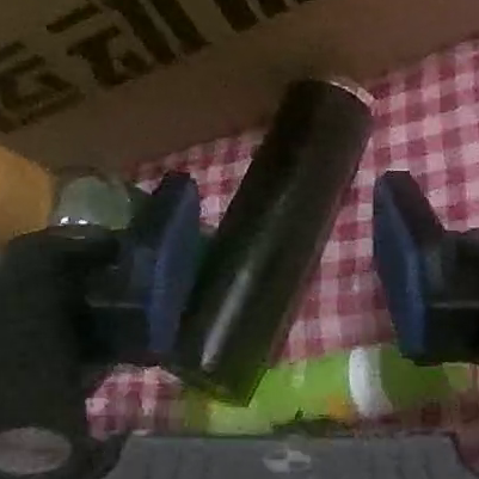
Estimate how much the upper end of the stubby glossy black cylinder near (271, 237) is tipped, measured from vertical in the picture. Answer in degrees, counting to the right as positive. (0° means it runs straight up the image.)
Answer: 23
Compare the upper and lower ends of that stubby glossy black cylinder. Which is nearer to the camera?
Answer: The lower end
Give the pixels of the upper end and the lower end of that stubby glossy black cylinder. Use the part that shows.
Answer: (336, 81) and (204, 391)
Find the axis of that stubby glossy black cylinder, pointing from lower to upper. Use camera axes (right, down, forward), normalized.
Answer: (0.38, -0.86, 0.33)
